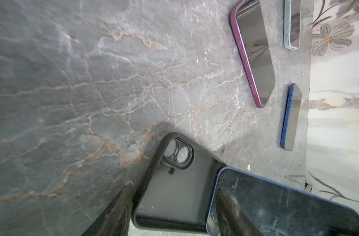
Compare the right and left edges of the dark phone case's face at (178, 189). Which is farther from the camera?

Right.

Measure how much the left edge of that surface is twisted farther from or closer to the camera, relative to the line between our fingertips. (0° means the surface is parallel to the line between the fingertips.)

Closer by 35°.

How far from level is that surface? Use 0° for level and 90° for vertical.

1°.

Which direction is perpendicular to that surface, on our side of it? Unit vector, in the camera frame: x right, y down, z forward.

[0.61, 0.05, -0.79]

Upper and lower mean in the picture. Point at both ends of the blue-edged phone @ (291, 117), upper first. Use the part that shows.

(296, 83) and (286, 149)

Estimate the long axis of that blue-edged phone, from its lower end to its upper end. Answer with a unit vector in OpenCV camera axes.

[0.23, -0.97, 0.08]

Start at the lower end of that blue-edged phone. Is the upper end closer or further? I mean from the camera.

Further.

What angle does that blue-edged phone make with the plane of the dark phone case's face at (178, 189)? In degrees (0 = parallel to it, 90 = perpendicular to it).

2°.

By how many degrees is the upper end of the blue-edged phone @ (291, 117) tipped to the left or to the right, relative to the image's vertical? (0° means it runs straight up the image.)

Right by 9°.

